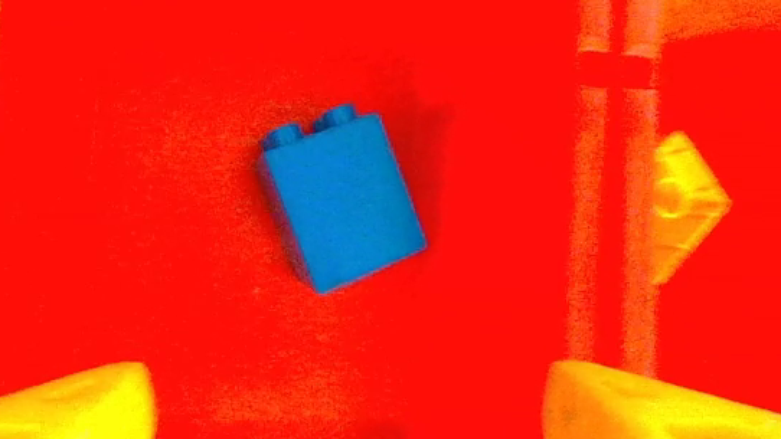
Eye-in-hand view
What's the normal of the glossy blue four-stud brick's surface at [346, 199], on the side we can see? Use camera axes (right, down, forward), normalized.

(0.32, 0.01, -0.95)

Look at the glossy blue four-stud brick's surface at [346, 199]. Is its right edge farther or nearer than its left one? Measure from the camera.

farther

